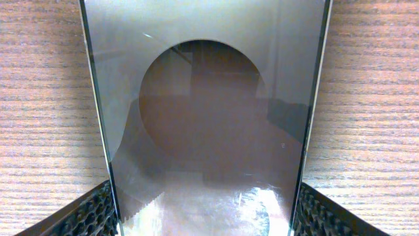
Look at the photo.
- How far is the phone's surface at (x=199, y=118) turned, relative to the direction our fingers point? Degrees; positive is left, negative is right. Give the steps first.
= Normal (right, down, forward): (0.00, 0.31, -0.95)
Fingers: (0.01, -0.44, 0.90)
Result: 0
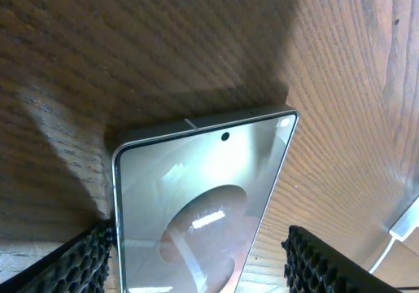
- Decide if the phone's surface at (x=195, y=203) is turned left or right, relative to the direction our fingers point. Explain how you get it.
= Normal (right, down, forward): (0.56, 0.49, -0.67)
Fingers: (-0.03, -0.44, 0.90)
Result: right
